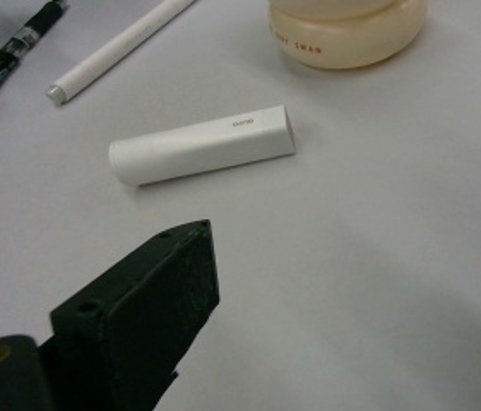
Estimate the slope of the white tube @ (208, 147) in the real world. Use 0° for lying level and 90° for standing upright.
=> 2°
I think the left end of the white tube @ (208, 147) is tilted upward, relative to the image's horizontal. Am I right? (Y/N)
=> N
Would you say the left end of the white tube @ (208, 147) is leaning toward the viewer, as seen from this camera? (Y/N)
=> N
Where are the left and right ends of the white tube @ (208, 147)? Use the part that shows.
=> (111, 166) and (292, 132)
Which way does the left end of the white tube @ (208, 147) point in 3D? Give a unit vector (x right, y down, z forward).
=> x=-0.95, y=0.19, z=0.26
